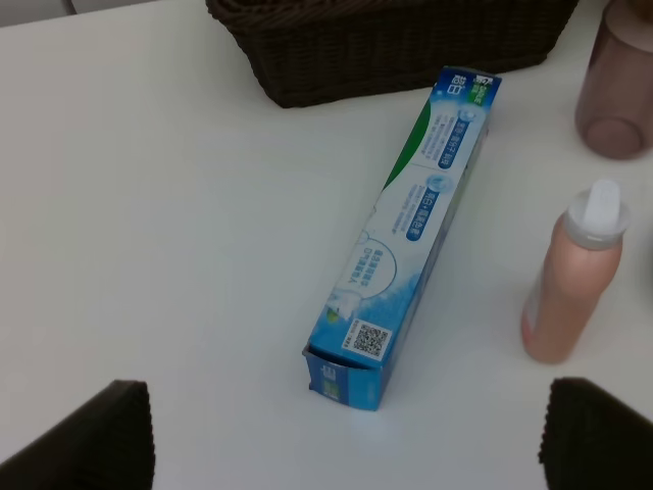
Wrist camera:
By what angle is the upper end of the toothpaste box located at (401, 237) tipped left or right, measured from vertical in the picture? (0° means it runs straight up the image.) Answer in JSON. {"direction": "right", "degrees": 23}
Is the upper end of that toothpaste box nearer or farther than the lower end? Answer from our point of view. Farther
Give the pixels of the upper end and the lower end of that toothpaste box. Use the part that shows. (474, 68) and (332, 399)
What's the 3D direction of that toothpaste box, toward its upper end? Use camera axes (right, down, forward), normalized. (0.38, -0.76, 0.53)
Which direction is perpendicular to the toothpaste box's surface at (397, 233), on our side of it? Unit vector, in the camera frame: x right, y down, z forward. (-0.06, -0.59, -0.80)
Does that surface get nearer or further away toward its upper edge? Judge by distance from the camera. Further away
